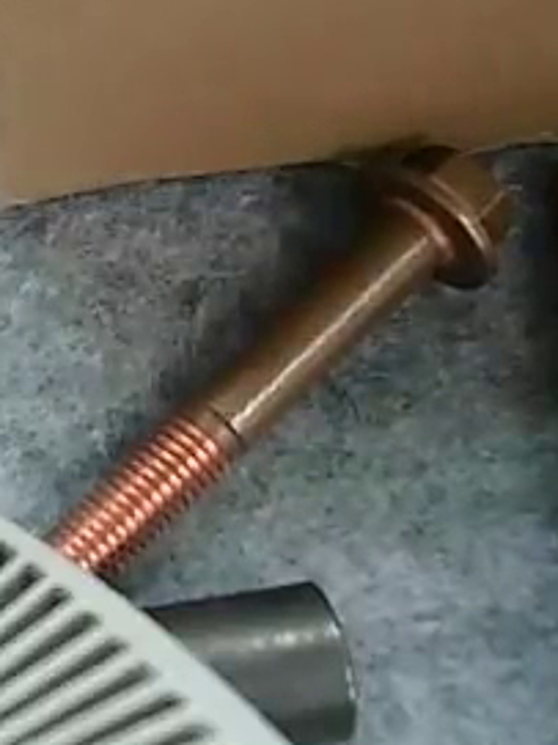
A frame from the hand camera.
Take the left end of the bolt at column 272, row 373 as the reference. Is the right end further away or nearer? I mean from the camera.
Further away
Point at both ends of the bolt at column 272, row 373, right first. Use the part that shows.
column 492, row 169 and column 69, row 563
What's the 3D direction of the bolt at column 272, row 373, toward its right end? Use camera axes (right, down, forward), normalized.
(0.69, -0.67, 0.29)
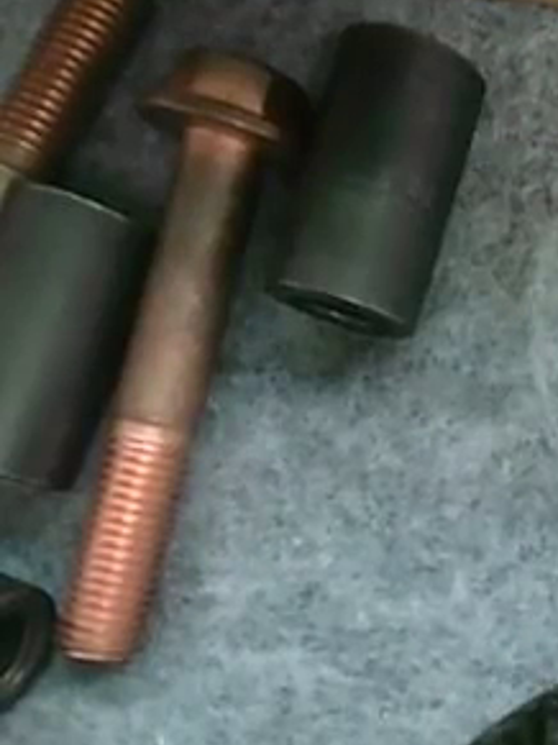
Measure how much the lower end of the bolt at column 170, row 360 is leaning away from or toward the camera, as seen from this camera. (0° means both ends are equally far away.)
Toward by 3 degrees
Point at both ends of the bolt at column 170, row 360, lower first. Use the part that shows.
column 90, row 662 and column 250, row 62
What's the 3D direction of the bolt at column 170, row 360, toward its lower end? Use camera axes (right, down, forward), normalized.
(-0.25, 0.97, -0.06)
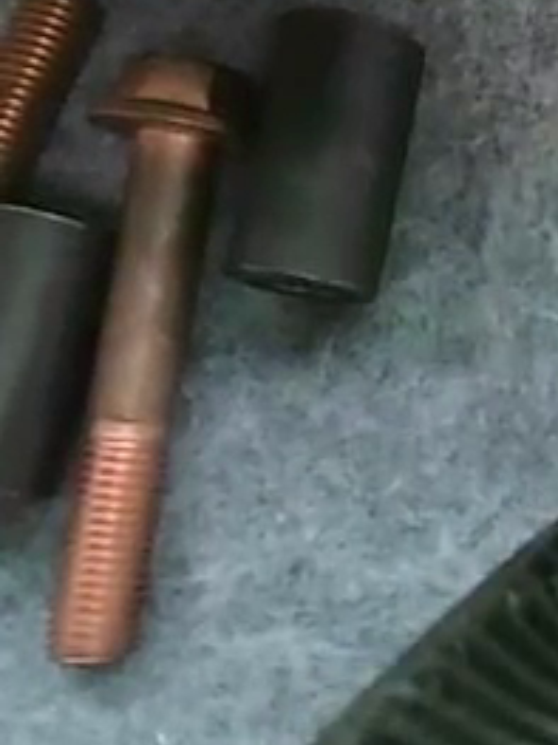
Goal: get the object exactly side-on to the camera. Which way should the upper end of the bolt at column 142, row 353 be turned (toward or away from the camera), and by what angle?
Turn it toward the camera by 2 degrees
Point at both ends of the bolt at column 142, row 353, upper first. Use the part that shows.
column 192, row 58 and column 92, row 664
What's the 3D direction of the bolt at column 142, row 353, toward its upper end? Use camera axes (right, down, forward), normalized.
(0.12, -0.99, 0.03)
